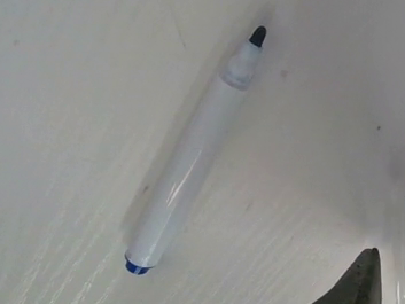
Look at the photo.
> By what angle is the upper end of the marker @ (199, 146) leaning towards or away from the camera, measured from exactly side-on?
30° towards.
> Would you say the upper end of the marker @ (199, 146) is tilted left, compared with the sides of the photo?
Nope.
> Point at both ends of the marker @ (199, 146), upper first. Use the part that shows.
(260, 25) and (136, 274)
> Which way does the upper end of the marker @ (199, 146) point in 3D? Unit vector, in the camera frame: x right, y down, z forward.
x=0.38, y=-0.79, z=-0.48
